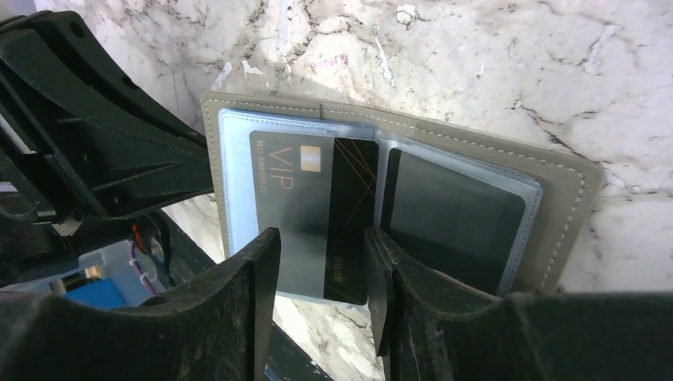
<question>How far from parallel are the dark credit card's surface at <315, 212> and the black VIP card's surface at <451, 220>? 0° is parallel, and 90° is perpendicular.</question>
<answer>24 degrees</answer>
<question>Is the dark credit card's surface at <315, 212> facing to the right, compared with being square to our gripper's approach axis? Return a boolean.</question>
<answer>false</answer>
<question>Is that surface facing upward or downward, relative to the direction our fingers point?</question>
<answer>up</answer>
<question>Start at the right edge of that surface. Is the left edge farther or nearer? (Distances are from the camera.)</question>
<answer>farther</answer>
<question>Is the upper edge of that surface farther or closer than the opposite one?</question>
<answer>closer</answer>
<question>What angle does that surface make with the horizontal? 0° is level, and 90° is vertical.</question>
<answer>26 degrees</answer>
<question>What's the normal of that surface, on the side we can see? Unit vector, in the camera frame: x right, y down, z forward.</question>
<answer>x=-0.29, y=0.38, z=-0.88</answer>
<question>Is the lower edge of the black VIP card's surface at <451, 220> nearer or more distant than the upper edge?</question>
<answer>more distant</answer>
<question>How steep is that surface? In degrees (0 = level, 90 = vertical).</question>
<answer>3 degrees</answer>
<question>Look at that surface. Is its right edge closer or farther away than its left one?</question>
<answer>closer</answer>
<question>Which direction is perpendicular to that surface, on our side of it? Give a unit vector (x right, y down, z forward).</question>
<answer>x=-0.65, y=0.27, z=-0.71</answer>
